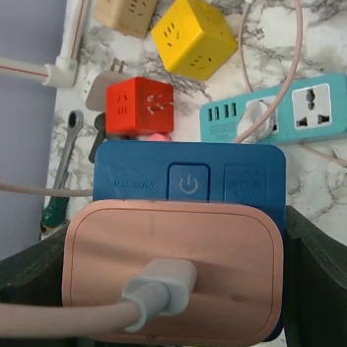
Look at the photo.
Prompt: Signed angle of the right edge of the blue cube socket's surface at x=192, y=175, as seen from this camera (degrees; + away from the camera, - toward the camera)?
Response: -4

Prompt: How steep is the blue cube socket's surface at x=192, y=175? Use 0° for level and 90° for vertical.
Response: 41 deg

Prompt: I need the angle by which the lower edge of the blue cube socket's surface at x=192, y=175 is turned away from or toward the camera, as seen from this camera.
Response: 5 deg toward

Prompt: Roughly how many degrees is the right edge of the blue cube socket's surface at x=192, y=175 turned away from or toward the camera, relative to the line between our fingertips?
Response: 1 deg toward

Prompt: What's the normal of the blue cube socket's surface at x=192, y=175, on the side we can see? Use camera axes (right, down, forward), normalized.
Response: [-0.11, -0.10, -0.99]

